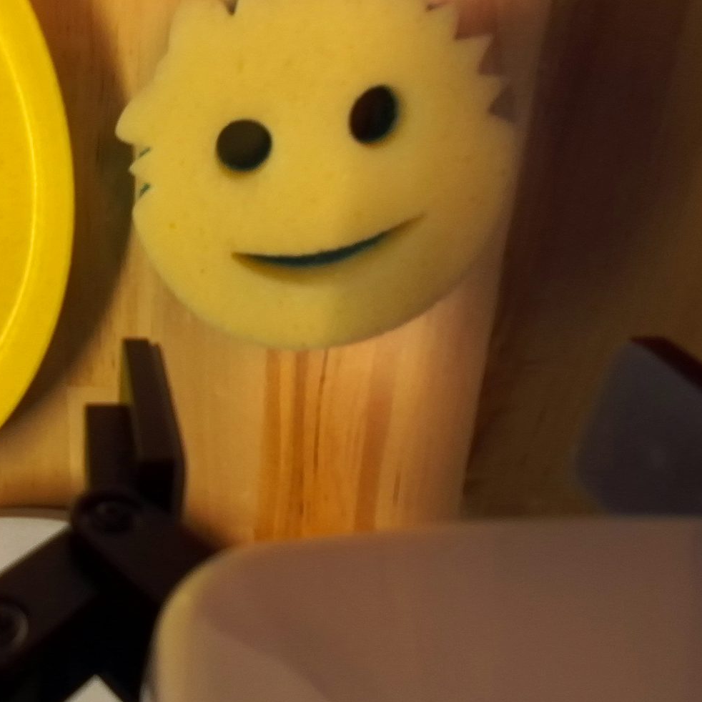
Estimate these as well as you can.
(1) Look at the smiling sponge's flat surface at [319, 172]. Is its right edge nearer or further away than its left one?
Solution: Further away
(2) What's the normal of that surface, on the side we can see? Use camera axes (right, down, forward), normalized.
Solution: x=0.20, y=0.34, z=-0.92
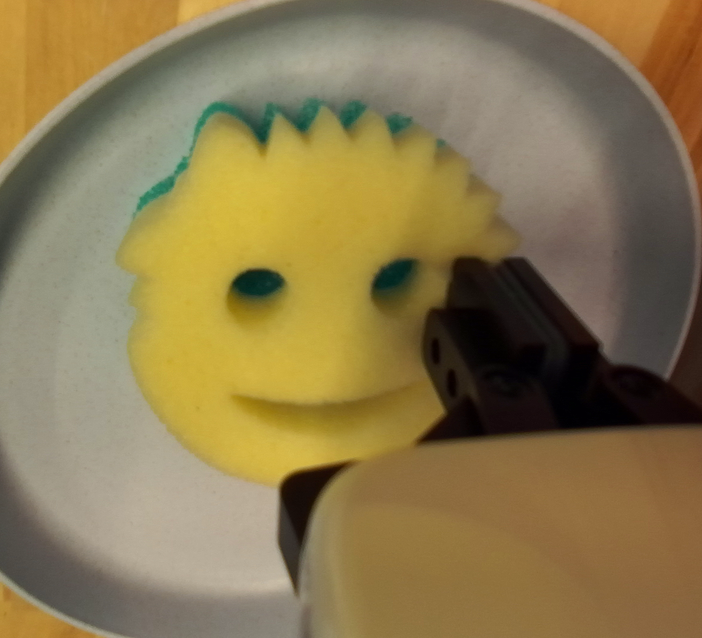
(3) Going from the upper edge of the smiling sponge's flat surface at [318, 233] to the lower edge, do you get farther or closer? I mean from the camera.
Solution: Farther
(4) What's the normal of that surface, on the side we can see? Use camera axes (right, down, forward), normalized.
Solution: x=0.27, y=0.44, z=-0.86
